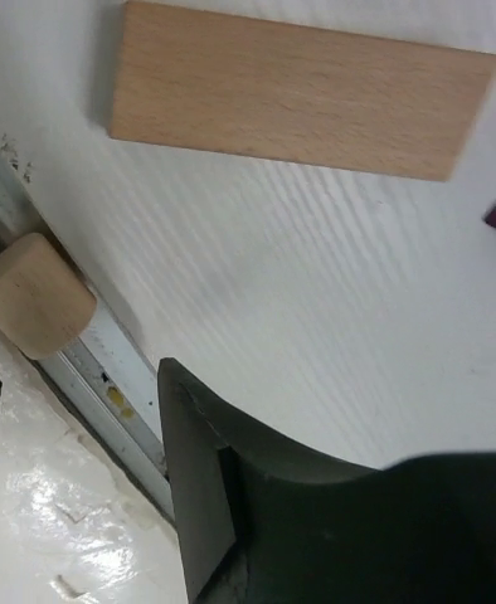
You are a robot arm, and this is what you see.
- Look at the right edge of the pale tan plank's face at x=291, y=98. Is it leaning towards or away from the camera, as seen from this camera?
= away from the camera
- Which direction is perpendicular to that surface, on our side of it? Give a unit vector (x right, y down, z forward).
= x=0.29, y=0.43, z=-0.86
